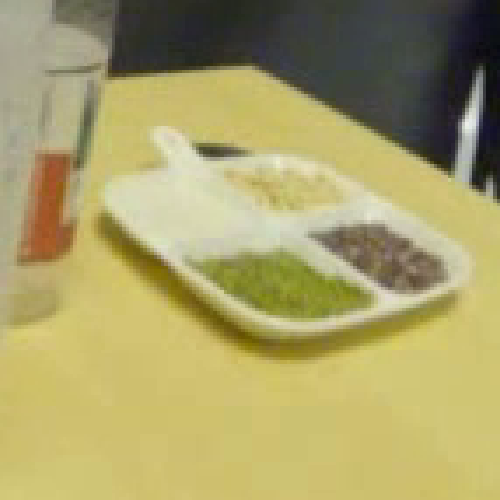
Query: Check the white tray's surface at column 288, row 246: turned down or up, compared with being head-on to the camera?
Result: Up.
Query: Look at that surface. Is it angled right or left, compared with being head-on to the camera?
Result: Right.
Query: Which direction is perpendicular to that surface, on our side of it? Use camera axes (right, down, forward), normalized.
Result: [0.28, -0.82, -0.50]
